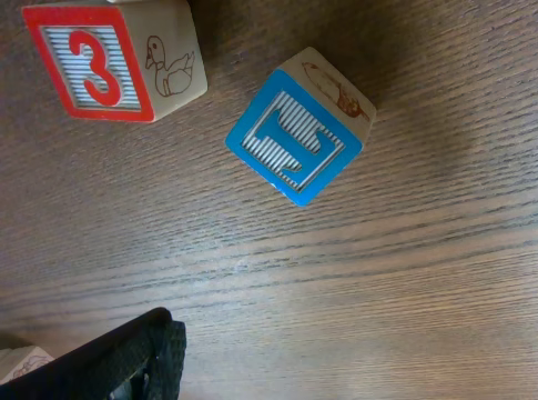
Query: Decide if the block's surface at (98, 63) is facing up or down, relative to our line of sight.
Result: down
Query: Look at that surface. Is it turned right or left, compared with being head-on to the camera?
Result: left
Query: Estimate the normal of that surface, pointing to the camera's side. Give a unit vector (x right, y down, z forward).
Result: [-0.36, 0.54, -0.76]
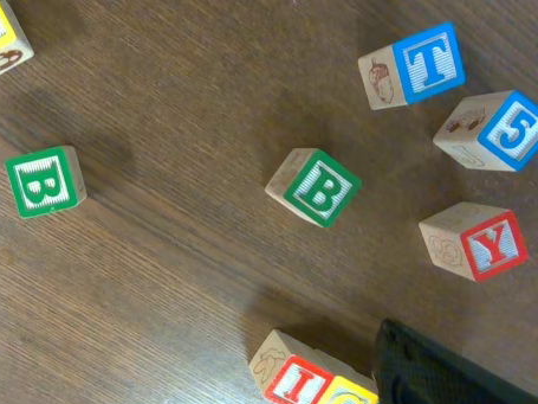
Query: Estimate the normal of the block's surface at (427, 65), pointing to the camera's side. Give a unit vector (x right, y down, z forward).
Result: [0.26, 0.14, -0.96]
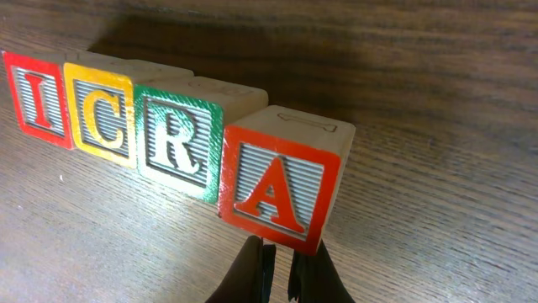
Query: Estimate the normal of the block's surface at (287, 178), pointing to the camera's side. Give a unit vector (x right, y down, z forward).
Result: [-0.36, 0.30, -0.88]
